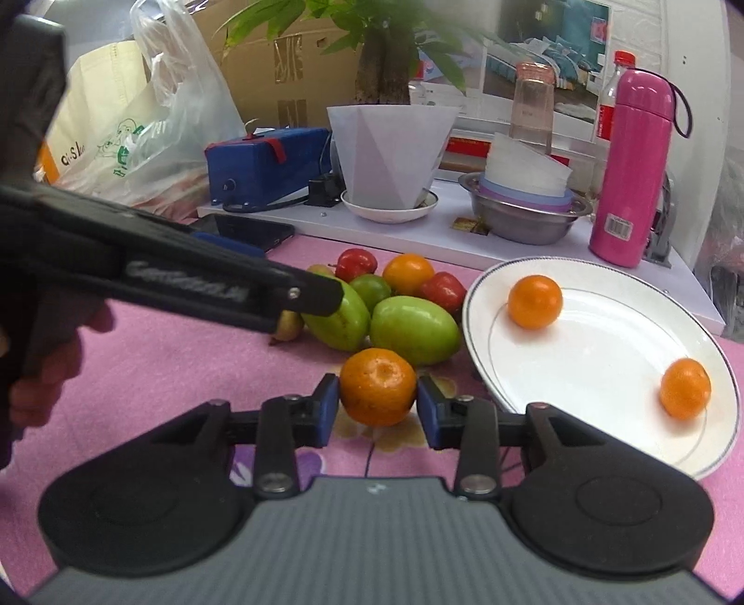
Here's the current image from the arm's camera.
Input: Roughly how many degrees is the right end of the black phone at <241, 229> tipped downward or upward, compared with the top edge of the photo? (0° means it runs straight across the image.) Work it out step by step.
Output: Ends: right <292, 240>; left <191, 219>
Result: 12° down
